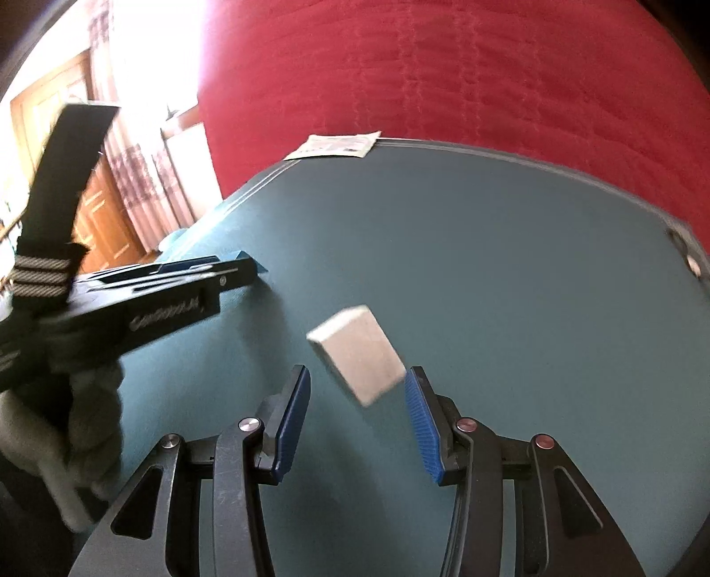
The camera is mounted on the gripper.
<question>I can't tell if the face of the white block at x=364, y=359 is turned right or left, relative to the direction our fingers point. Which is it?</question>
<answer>Right.</answer>
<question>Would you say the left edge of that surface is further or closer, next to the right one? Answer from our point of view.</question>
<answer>Closer.</answer>
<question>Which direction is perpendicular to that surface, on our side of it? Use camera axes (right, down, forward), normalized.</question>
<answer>[0.31, -0.12, -0.94]</answer>
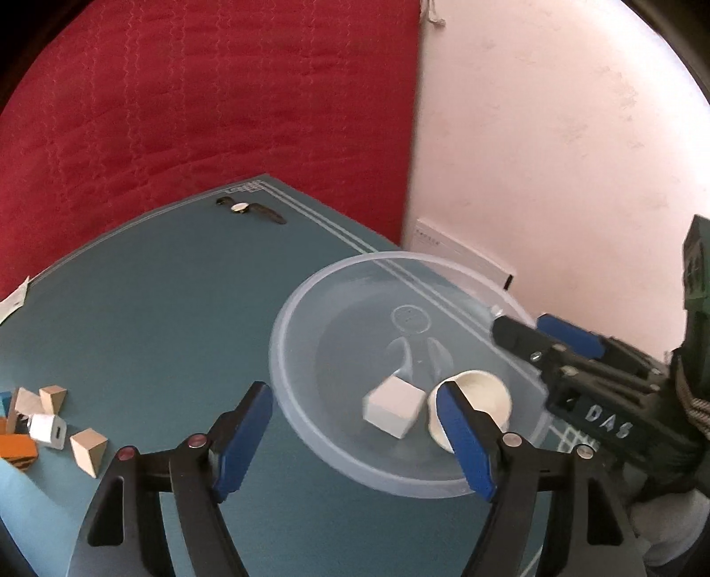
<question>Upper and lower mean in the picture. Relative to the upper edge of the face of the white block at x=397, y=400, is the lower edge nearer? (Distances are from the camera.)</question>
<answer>Yep.</answer>
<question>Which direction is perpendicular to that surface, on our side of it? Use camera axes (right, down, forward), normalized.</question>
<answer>[0.15, -0.89, -0.42]</answer>
